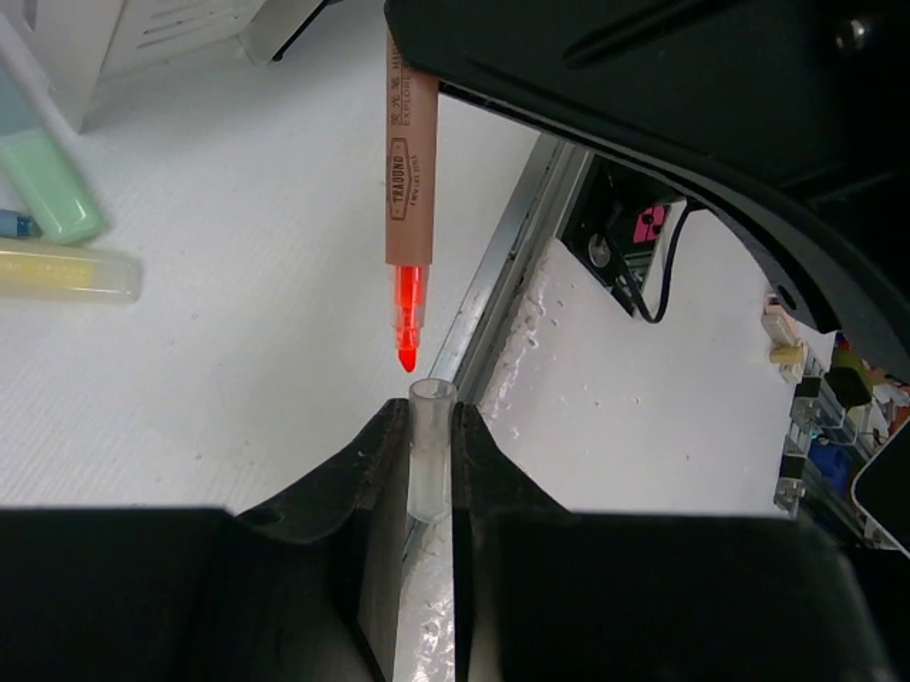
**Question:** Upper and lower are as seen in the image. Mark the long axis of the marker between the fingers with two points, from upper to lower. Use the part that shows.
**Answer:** x=410, y=35 and x=410, y=371

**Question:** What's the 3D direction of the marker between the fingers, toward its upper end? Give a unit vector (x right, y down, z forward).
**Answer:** [0.02, -0.94, -0.33]

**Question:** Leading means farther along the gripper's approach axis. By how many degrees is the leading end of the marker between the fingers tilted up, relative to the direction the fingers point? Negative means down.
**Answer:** 59

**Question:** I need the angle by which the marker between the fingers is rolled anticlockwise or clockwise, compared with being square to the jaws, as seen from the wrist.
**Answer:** 1° clockwise.

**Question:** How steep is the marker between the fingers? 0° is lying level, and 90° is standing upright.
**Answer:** 17°.

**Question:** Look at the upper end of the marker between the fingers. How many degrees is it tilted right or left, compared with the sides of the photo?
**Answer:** 0°.

